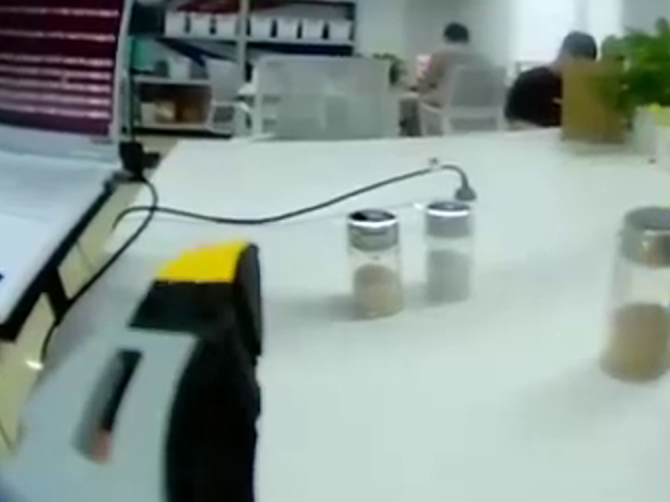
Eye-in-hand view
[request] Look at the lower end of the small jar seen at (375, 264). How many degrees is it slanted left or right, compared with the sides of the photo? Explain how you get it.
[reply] Ends: lower (380, 317); upper (372, 210)
Result: Right by 4 degrees.
